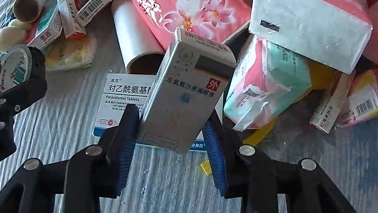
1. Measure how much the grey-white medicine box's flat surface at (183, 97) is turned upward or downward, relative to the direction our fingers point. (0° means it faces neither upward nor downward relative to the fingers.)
7° downward
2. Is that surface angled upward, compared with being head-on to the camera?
no
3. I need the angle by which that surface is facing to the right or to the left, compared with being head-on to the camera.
2° to the left
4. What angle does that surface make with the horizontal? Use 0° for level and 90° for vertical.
53°
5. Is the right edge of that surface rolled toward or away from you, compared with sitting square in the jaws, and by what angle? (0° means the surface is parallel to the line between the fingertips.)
5° toward me
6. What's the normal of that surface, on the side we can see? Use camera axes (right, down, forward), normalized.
x=0.00, y=0.58, z=-0.82
